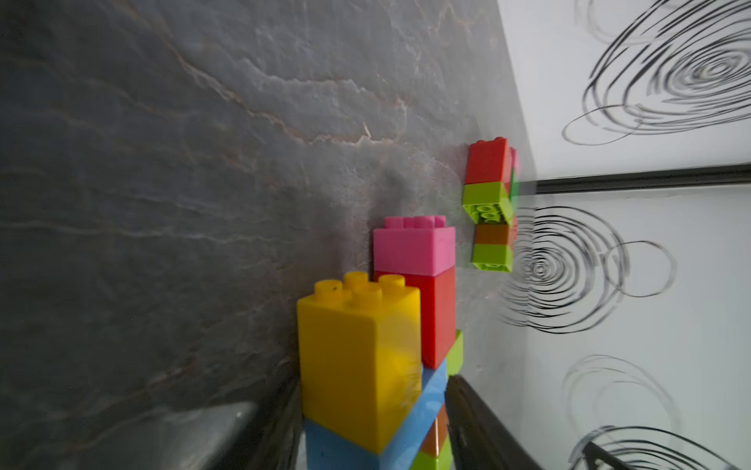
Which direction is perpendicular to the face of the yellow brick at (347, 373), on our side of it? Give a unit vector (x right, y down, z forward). x=-0.52, y=0.04, z=-0.85
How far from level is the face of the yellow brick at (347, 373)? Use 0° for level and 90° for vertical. 85°.
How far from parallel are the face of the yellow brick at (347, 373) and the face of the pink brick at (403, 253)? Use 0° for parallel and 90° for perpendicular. 4°.
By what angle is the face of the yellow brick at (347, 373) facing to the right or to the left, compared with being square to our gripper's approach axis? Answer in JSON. {"direction": "left", "degrees": 34}
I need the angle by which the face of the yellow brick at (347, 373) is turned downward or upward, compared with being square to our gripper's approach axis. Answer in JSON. {"direction": "up", "degrees": 24}
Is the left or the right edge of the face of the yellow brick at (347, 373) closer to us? The right edge.
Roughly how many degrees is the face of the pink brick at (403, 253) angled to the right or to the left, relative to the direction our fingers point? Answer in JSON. {"direction": "left", "degrees": 38}
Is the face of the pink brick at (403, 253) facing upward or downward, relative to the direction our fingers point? Up.
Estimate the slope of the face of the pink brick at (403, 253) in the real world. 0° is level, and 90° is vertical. 88°.
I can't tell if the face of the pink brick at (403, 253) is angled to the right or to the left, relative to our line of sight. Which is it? Left.
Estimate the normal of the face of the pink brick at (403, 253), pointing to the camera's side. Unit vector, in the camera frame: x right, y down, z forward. x=-0.58, y=0.06, z=-0.81
